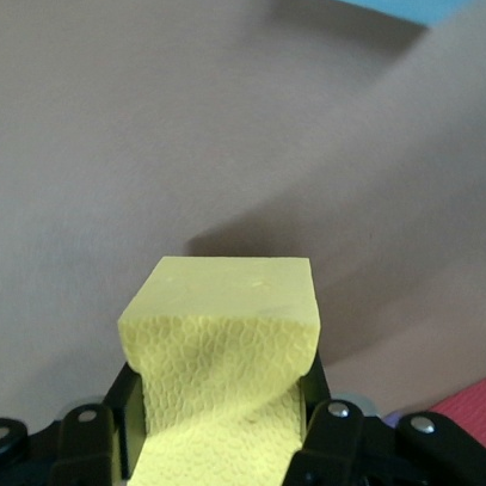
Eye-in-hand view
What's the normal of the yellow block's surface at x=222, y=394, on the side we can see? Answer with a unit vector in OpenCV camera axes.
(-0.08, 0.21, -0.97)
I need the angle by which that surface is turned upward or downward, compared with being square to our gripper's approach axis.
down by 1 deg
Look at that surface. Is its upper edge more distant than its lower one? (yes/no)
no
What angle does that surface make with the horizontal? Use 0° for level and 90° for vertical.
2 deg
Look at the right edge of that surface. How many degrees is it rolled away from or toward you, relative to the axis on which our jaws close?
toward by 3 deg
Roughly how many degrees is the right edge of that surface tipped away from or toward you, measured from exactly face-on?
toward by 7 deg
